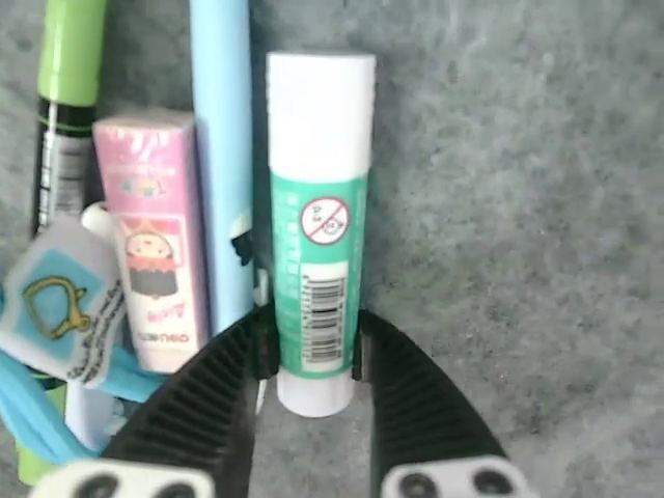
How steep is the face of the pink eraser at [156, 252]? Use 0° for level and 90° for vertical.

4°

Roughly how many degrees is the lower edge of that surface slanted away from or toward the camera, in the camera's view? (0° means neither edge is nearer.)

31° away

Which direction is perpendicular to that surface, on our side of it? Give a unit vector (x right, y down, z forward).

(0.00, 0.48, -0.88)

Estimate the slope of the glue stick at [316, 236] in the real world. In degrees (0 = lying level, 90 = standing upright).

3°

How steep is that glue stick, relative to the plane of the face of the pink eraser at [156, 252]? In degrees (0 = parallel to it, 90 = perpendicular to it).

0°

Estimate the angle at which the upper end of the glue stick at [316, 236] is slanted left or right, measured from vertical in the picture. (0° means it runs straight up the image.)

0°

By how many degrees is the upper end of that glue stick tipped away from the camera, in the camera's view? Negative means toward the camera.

-31

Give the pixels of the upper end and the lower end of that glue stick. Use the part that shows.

[316, 51] and [316, 416]

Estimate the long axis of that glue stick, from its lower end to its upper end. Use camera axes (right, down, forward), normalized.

(0.02, -0.88, -0.47)

